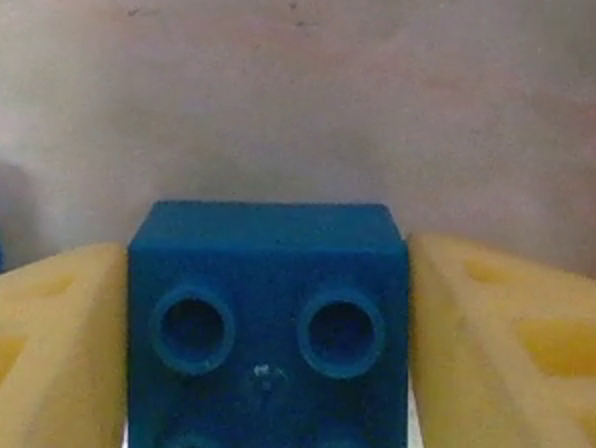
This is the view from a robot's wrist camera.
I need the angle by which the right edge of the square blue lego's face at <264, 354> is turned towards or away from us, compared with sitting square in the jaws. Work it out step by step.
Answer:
Normal (right, down, forward): (0.02, 0.28, -0.96)
Line between the fingertips: (1.00, -0.03, 0.03)
Result: towards by 1 degree
